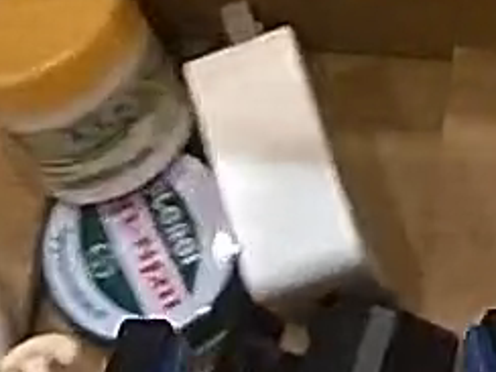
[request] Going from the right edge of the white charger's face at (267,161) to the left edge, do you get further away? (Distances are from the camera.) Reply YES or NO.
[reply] YES
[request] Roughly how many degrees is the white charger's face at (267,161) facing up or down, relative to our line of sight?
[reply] 17° up.
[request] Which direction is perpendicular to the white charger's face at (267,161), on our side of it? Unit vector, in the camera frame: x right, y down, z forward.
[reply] x=-0.31, y=-0.26, z=-0.92
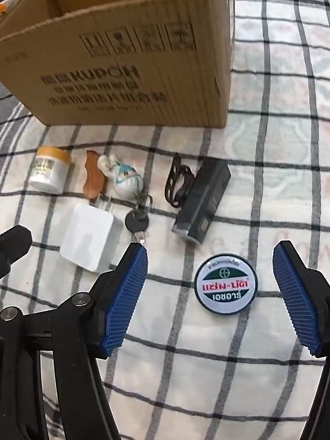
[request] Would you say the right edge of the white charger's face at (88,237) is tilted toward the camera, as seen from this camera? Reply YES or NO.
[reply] YES
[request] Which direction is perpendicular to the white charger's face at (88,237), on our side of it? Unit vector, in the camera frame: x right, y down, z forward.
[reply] x=-0.26, y=-0.22, z=-0.94
